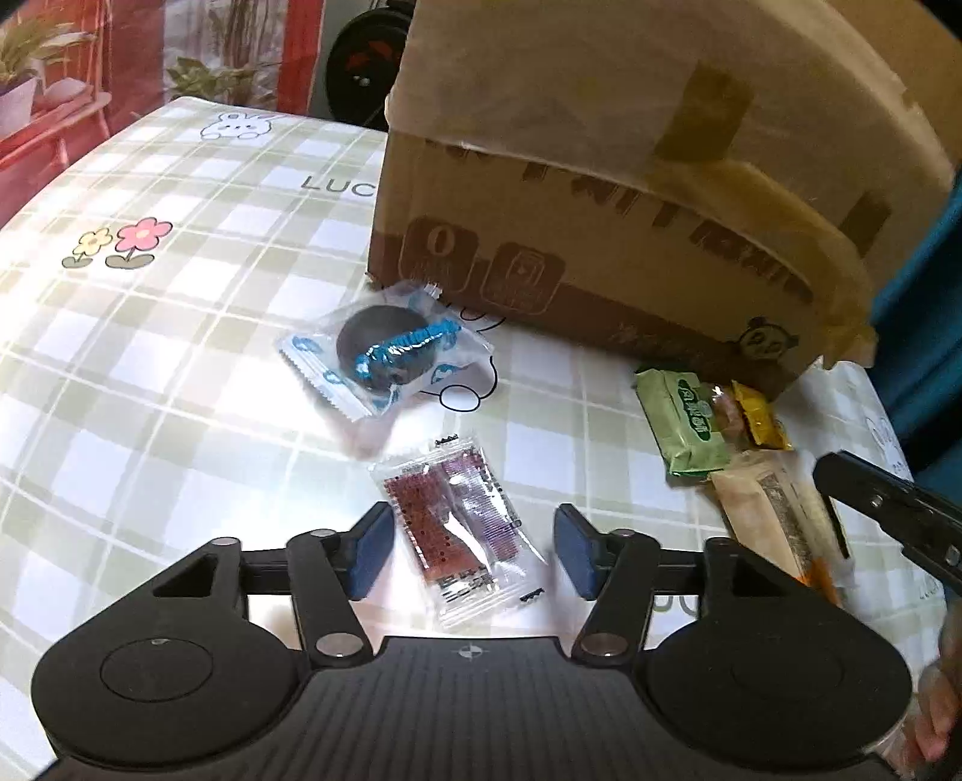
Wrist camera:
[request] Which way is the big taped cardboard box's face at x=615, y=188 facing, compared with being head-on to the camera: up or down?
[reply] down
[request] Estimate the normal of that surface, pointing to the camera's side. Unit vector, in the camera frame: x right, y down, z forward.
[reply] (-0.09, 0.79, -0.61)
